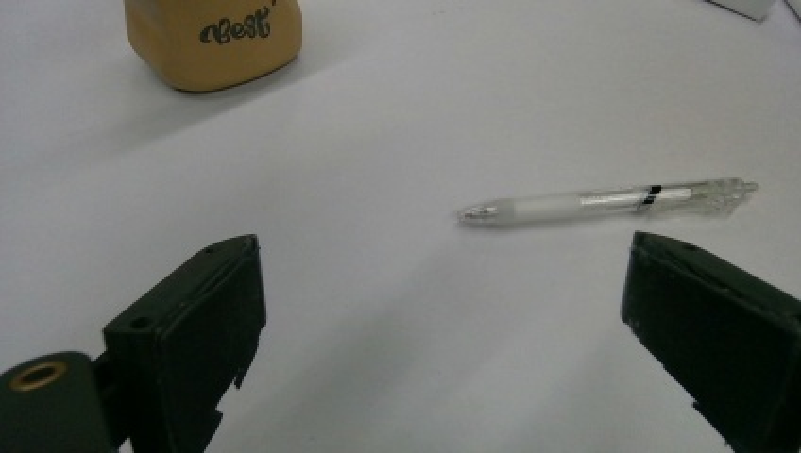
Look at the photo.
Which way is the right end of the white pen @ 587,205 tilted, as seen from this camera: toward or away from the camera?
away
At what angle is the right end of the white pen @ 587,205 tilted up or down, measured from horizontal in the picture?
up by 5 degrees
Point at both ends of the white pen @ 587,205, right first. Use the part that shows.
757,192 and 458,215
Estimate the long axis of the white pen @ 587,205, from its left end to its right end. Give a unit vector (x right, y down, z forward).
x=0.99, y=-0.08, z=0.14
